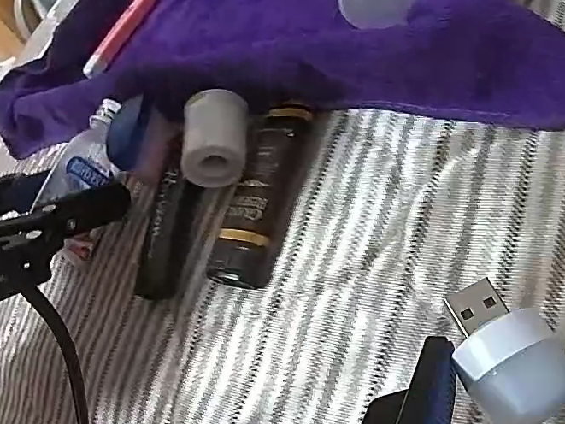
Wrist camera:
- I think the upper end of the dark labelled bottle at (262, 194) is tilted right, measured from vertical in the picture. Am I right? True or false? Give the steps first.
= Ends: upper (293, 102); lower (236, 288)
Result: True.
